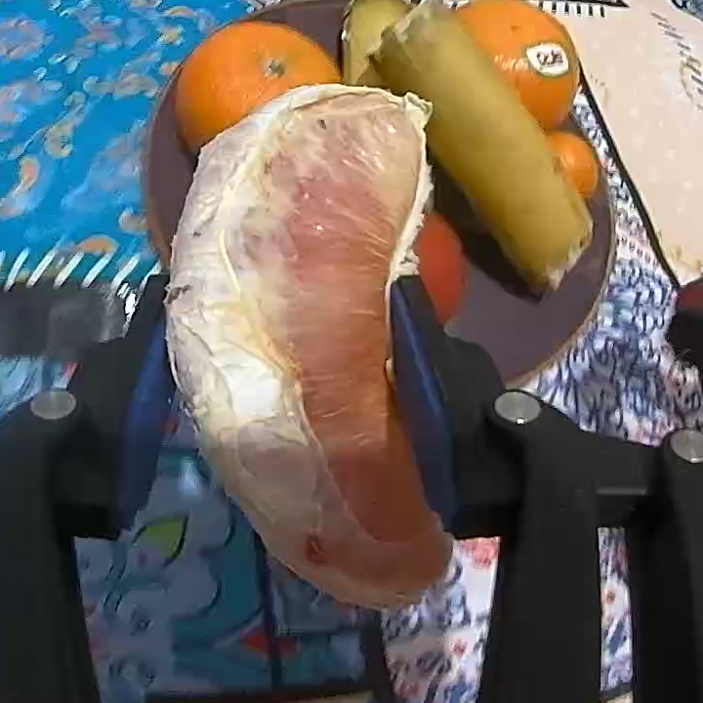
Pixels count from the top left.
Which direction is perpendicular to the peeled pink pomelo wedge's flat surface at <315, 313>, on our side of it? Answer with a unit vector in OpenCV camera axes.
(0.38, -0.14, -0.91)
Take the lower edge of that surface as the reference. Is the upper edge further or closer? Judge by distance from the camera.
further
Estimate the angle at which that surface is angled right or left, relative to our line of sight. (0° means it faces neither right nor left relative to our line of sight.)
20° right
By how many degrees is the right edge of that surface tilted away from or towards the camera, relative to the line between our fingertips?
16° away
